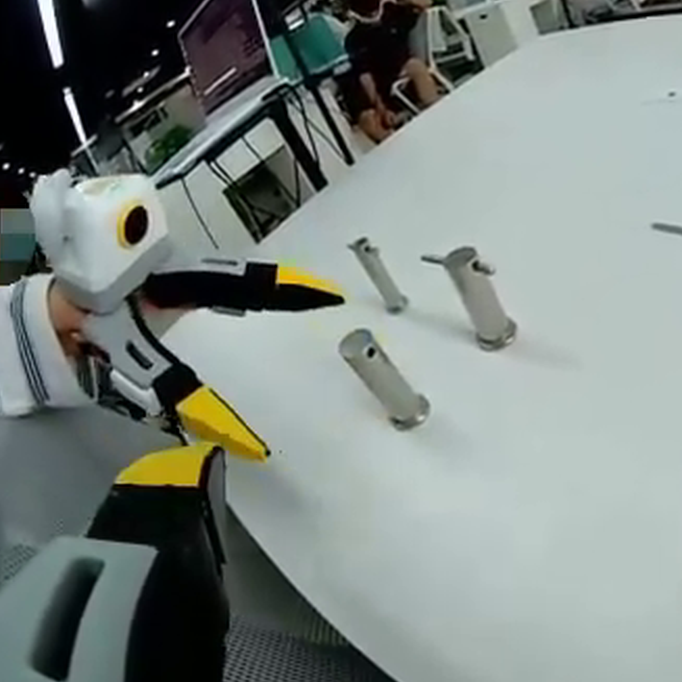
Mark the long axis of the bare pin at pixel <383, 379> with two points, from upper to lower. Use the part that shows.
<347, 334> and <421, 423>
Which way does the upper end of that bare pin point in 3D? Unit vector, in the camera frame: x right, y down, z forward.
[-0.53, -0.65, -0.54]
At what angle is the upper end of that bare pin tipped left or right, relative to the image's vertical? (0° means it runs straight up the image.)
Left by 40°
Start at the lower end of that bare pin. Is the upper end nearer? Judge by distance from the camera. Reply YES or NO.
YES
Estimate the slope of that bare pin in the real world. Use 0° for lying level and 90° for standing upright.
88°
